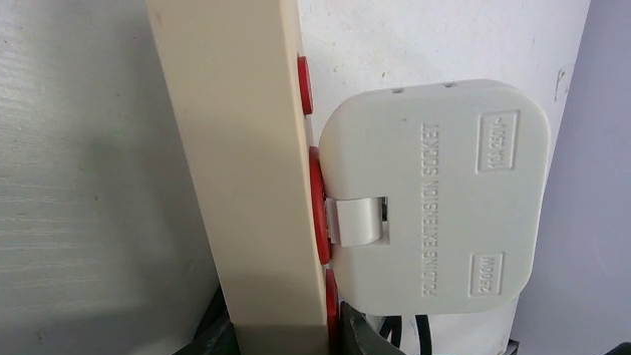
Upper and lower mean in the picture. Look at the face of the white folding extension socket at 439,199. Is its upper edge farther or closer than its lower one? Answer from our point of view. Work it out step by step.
Normal (right, down, forward): (-0.10, 0.30, -0.95)
Result: Closer
